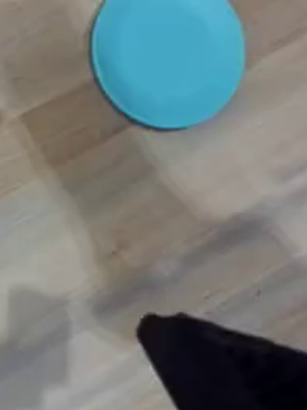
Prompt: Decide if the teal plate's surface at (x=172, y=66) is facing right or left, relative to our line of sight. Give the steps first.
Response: Normal (right, down, forward): x=0.47, y=-0.16, z=-0.87
Result: Right

